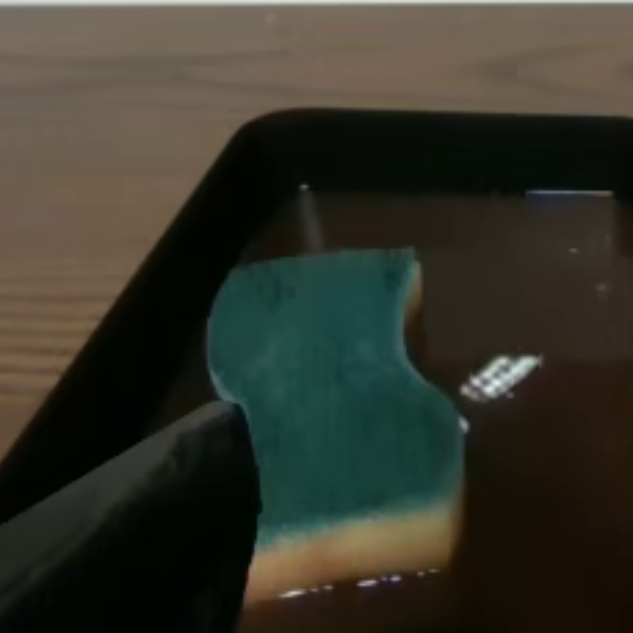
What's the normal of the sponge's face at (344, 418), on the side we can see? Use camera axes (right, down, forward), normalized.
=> (-0.15, -0.72, -0.68)
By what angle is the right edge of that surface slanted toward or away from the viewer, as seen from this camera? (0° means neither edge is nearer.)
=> 10 degrees toward
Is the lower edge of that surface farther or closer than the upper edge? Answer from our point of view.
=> closer
